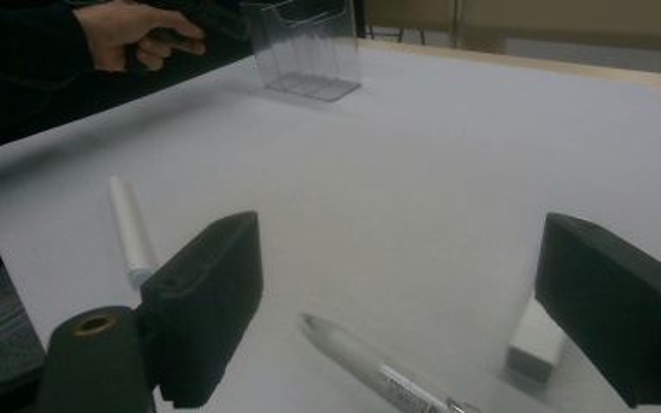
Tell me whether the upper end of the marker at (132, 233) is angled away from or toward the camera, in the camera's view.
away
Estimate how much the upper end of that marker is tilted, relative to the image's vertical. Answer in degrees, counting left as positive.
17
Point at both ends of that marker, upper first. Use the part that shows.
(115, 177) and (149, 288)
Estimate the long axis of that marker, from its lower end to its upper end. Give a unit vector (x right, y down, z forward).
(-0.52, -0.43, 0.74)
